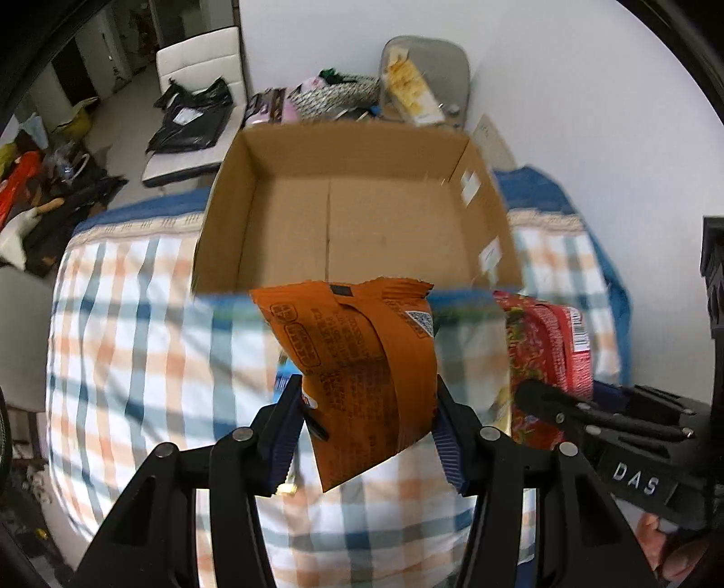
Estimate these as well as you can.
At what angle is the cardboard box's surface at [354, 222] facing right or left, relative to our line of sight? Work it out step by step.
Normal (right, down, forward): x=0.08, y=-0.34, z=-0.94
Result: right by 4 deg
